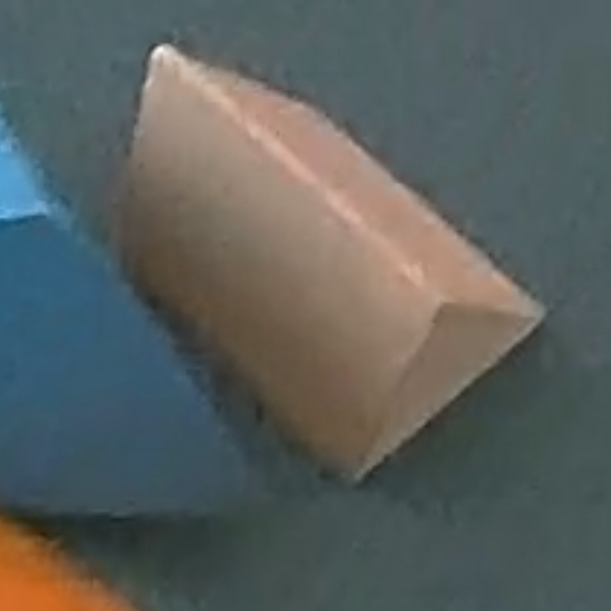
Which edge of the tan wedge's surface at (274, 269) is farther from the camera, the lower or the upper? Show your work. Normal (right, down, forward): x=-0.59, y=0.53, z=-0.61
Result: the lower edge
